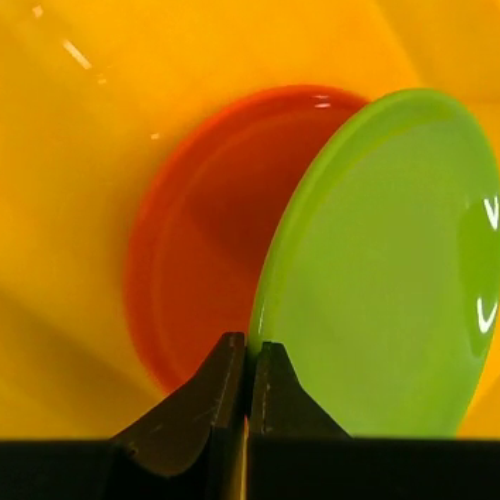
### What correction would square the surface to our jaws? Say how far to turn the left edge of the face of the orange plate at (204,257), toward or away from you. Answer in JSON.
{"turn": "away", "degrees": 39}

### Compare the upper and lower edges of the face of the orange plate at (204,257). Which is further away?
The lower edge

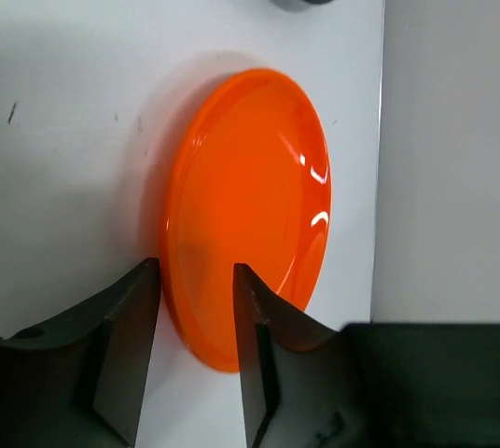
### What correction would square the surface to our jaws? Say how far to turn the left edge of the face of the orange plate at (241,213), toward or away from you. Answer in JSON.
{"turn": "away", "degrees": 50}

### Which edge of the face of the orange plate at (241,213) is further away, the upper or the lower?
The lower edge

